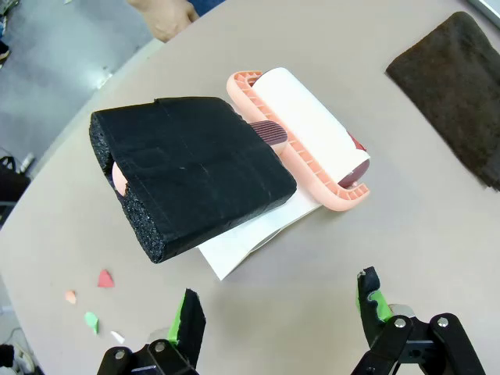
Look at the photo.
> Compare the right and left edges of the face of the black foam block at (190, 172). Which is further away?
The right edge
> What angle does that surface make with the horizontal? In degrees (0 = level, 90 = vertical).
45 degrees
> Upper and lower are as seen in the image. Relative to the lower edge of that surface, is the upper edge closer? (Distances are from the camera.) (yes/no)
No
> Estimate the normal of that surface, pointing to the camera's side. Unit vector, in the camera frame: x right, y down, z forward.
[0.43, -0.57, -0.70]
